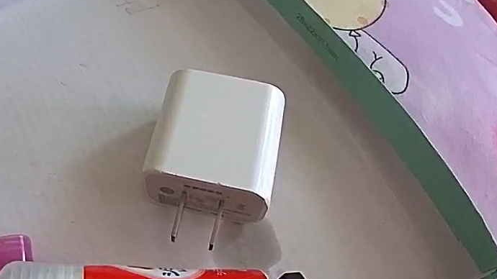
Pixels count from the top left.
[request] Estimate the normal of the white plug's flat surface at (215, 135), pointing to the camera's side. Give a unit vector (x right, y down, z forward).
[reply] (0.14, -0.49, -0.86)
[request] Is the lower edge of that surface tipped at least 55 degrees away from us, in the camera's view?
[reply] no
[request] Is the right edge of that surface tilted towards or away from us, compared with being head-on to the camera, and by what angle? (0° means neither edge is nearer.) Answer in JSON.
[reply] {"direction": "away", "degrees": 5}
